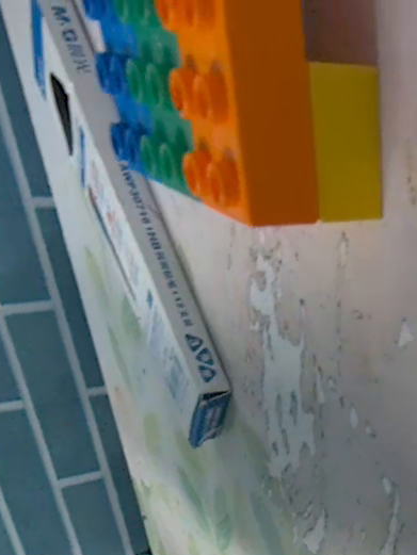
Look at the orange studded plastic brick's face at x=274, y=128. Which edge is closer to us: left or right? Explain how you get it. Normal (right, down, forward): x=0.31, y=0.19, z=-0.93
Result: the left edge
